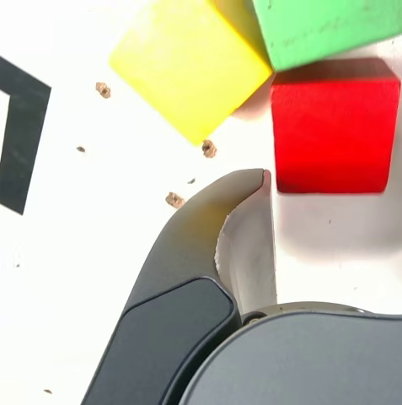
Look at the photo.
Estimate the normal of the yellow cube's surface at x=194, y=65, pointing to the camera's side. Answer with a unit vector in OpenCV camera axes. (-0.29, 0.54, -0.79)
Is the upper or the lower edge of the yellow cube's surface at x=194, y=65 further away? lower
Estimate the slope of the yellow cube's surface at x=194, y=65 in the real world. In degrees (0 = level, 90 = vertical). 1°
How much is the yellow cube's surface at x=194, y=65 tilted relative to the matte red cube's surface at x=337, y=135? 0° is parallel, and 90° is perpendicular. 3°
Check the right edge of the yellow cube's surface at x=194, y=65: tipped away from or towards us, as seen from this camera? towards
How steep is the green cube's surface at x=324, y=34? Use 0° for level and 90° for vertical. 1°
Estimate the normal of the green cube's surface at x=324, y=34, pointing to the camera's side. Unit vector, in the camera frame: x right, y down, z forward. (-0.32, 0.54, -0.78)
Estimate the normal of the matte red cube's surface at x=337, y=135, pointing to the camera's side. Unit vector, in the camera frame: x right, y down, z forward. (-0.32, 0.50, -0.80)
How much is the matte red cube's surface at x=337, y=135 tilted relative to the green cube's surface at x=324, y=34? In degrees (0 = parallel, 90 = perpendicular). 2°
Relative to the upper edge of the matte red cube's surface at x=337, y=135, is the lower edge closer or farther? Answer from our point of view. farther
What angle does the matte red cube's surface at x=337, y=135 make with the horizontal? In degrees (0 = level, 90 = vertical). 3°
